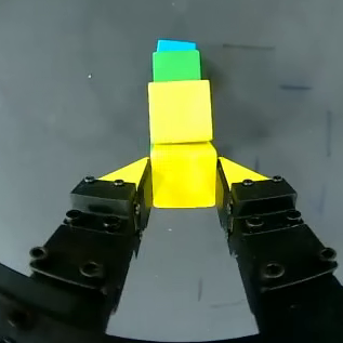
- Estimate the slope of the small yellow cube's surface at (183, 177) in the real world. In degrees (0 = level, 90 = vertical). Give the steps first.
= Normal (right, down, forward): x=-0.06, y=0.23, z=-0.97
Up: x=-0.03, y=0.27, z=-0.96
Result: 3°.
